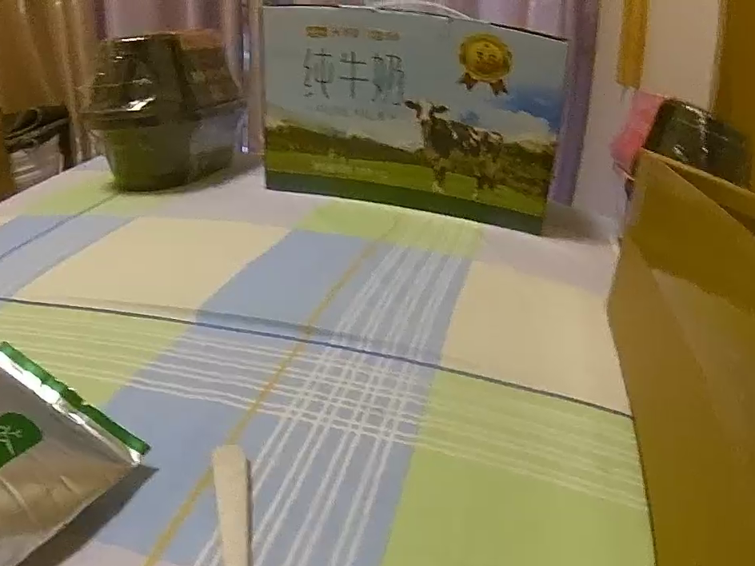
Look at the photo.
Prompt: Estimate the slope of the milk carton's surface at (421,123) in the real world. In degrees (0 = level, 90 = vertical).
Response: 90°

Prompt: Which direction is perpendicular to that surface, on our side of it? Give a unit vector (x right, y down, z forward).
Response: [-0.19, 0.37, -0.91]

